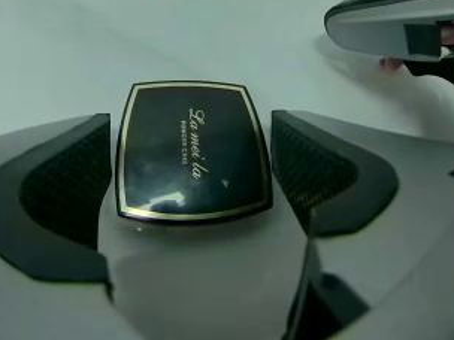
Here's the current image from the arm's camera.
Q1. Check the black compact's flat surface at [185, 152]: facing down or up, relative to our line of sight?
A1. Up.

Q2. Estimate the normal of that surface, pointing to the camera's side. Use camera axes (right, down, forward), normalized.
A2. (0.23, -0.09, -0.97)

